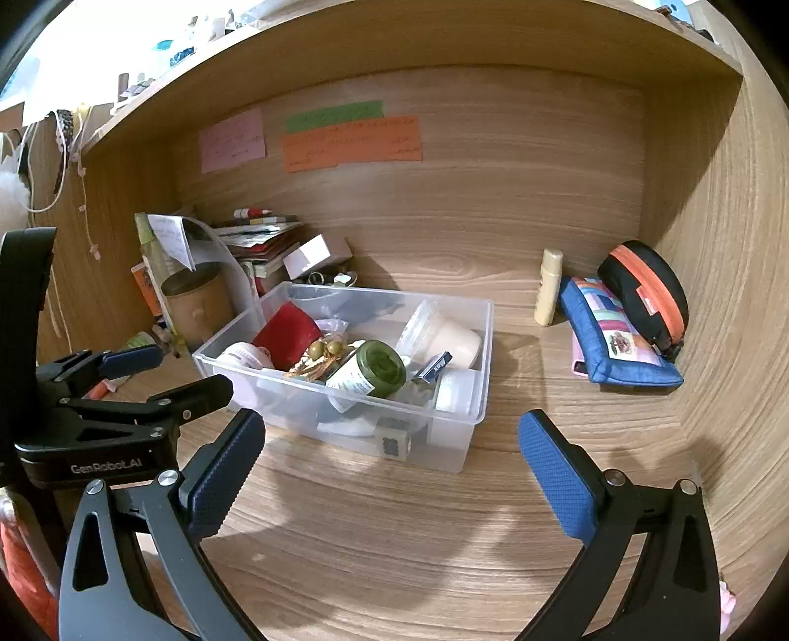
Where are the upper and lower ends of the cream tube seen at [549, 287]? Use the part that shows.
[554, 249] and [542, 325]
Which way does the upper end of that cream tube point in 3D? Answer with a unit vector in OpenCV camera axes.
(-0.07, -0.86, -0.51)
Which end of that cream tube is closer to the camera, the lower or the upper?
the upper end
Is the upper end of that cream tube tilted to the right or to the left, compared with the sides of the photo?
to the right
